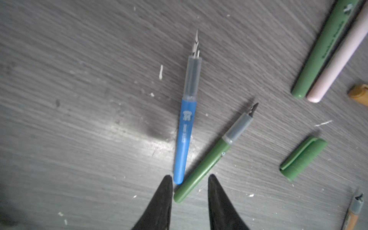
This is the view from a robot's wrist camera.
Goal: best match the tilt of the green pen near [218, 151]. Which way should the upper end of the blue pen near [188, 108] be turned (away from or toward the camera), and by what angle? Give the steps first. Ends: upper [199, 30]; lower [178, 184]
Axis, lower to upper (right, down, forward): [0.13, -0.94, -0.33]
Other ends: upper [259, 104]; lower [174, 201]
Other axis, lower to upper: [0.62, -0.76, -0.21]
Result: Turn it 8 degrees away from the camera.
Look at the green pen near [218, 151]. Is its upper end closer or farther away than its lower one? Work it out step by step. Ends: upper [259, 104]; lower [174, 201]
Axis, lower to upper (right, down, forward): [0.62, -0.76, -0.21]
Result: Closer.
